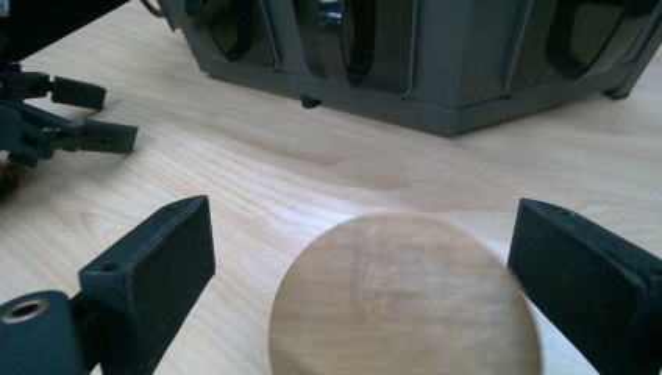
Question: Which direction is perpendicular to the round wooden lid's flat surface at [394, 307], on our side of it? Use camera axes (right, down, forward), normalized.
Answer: x=-0.11, y=-0.56, z=-0.82

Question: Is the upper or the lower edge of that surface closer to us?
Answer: The lower edge

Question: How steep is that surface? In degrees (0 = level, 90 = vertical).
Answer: 6°

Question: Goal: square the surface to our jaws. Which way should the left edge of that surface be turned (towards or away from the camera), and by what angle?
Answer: Turn it 7° towards the camera

